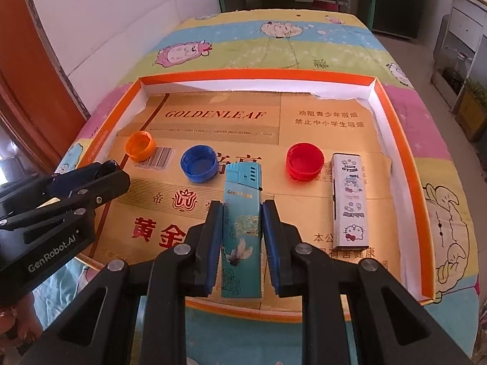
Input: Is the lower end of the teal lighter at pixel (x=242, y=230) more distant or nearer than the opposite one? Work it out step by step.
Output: Ends: lower (x=241, y=298); upper (x=242, y=162)
Axis, upper to lower (right, down, forward): [-0.01, 0.90, -0.44]
Result: Nearer
